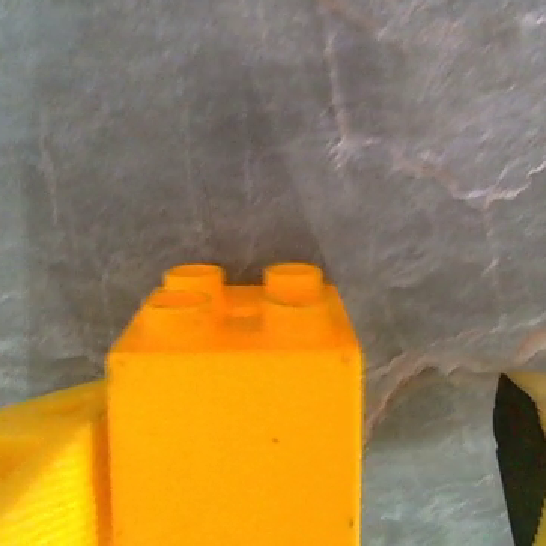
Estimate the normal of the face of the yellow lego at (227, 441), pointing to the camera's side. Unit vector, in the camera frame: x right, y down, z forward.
(-0.05, 0.21, -0.98)
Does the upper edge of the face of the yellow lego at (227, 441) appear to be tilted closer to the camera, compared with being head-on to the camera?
yes
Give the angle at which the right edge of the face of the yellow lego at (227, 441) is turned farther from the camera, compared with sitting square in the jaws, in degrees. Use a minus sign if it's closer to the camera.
2
